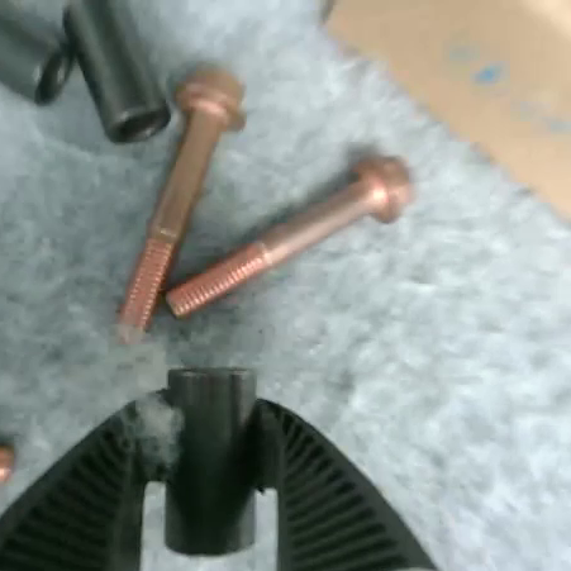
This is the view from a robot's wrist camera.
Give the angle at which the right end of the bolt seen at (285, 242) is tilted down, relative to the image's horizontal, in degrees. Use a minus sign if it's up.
-29
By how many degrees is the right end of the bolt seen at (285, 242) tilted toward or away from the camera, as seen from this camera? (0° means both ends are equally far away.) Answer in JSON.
{"direction": "away", "degrees": 18}
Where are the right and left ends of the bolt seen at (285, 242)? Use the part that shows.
(408, 172) and (169, 307)
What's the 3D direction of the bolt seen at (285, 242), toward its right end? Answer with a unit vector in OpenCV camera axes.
x=0.84, y=-0.48, z=0.25
